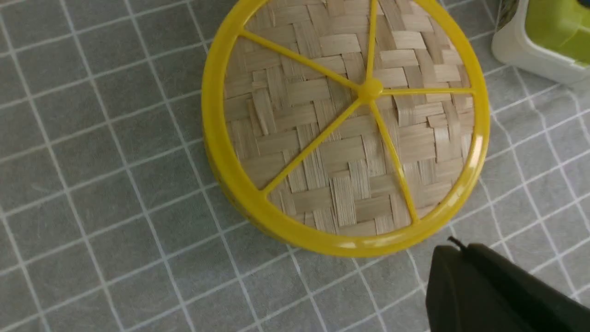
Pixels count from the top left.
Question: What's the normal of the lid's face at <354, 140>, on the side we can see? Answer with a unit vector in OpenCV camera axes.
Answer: x=0.19, y=-0.13, z=-0.97

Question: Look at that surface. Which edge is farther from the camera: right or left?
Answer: the right edge

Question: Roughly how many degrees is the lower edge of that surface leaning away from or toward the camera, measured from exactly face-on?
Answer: toward the camera by 11 degrees

